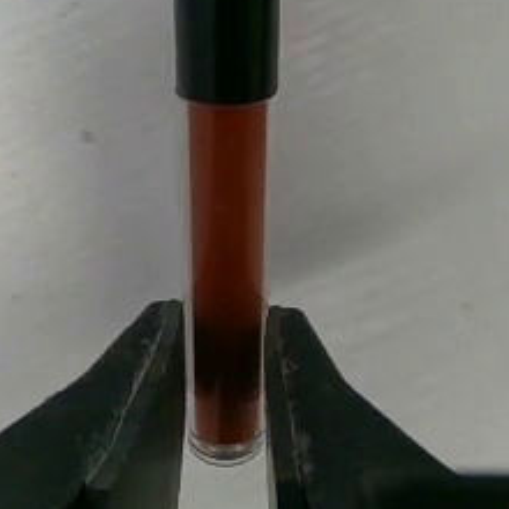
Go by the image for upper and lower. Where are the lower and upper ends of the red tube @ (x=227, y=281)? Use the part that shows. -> (x=224, y=463) and (x=230, y=102)
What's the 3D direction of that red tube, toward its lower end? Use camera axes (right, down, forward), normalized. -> x=-0.03, y=0.82, z=0.57
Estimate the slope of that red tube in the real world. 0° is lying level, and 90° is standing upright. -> 7 degrees
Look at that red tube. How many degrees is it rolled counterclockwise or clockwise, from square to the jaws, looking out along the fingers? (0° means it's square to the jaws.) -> clockwise by 2 degrees
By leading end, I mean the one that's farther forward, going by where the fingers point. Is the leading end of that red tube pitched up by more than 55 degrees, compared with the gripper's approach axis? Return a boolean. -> true
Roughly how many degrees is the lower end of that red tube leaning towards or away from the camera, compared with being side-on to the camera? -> away from the camera by 38 degrees
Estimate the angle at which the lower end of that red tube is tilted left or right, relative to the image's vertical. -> left by 1 degree
